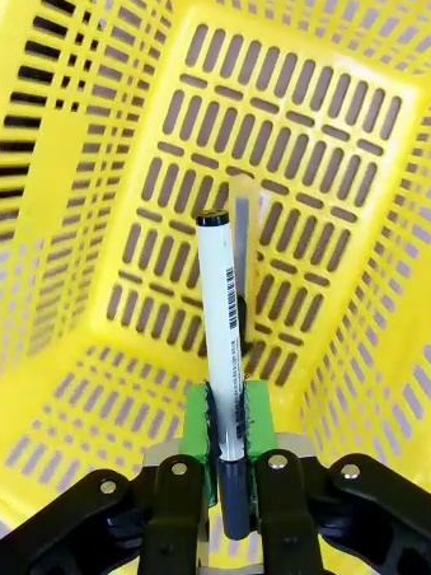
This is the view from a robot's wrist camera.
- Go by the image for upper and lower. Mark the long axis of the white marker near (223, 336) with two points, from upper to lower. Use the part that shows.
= (211, 211) and (233, 461)
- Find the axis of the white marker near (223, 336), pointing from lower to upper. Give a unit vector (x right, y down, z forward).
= (-0.09, -0.94, -0.33)
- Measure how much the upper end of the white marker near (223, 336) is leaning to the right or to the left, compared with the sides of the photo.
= left by 5 deg
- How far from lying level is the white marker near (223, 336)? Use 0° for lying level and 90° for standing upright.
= 1 deg
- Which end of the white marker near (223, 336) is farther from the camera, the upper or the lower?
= lower
